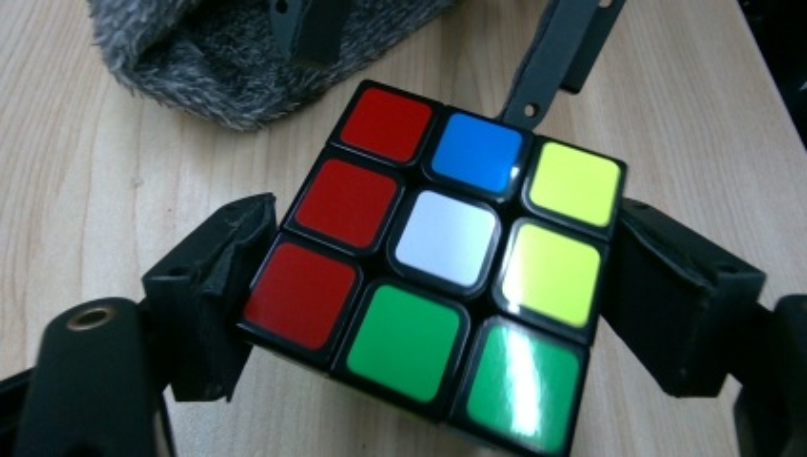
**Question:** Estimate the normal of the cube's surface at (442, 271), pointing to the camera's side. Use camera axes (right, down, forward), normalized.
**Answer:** [-0.01, -0.38, -0.92]

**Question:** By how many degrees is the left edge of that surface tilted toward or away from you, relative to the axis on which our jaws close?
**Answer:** 1 deg away

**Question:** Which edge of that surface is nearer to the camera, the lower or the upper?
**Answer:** lower

